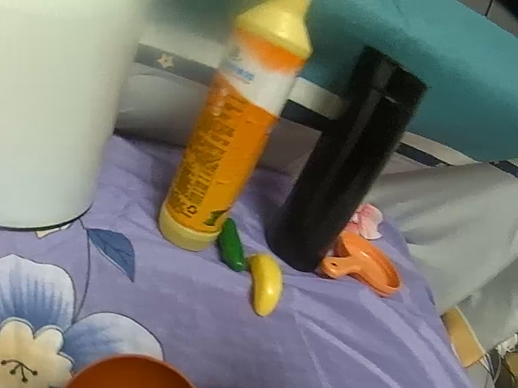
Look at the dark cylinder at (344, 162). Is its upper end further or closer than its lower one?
closer
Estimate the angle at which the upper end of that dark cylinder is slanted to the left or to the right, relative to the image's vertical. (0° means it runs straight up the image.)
to the right by 27 degrees
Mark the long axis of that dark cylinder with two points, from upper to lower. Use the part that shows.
(392, 60) and (287, 263)
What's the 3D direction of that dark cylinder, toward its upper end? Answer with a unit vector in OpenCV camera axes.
(0.42, -0.83, -0.38)
